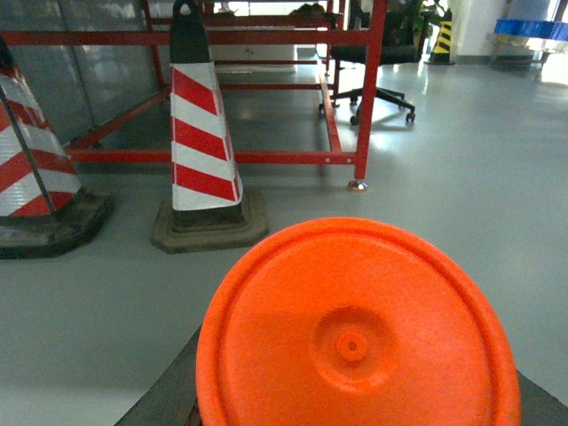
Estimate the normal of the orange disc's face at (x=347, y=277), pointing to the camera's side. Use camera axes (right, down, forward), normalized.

[-0.05, -0.10, -0.99]

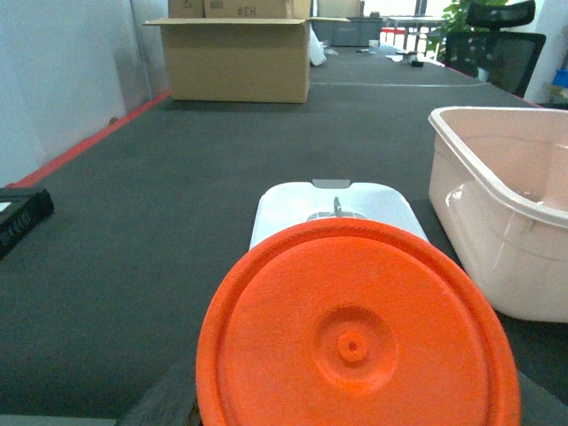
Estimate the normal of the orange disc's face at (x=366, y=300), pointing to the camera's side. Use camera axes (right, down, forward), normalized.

[-0.03, -0.23, -0.97]

